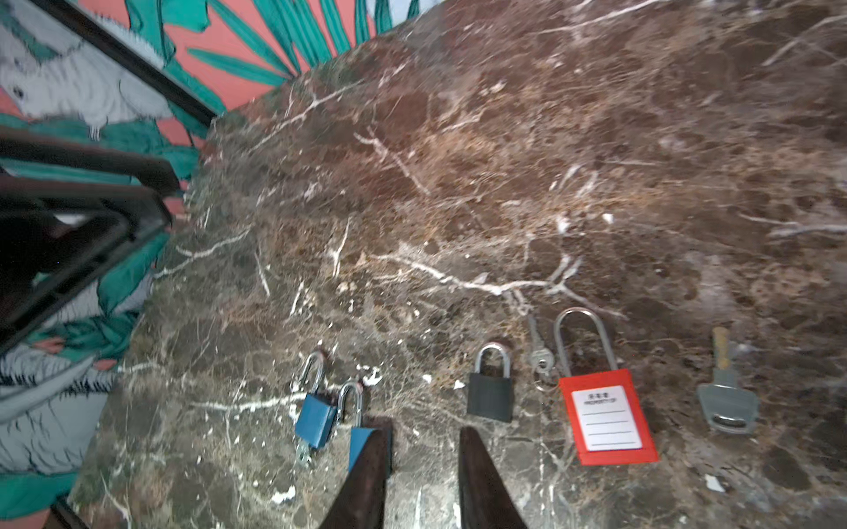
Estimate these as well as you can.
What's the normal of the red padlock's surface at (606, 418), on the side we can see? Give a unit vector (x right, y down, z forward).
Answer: (-0.46, -0.34, -0.82)
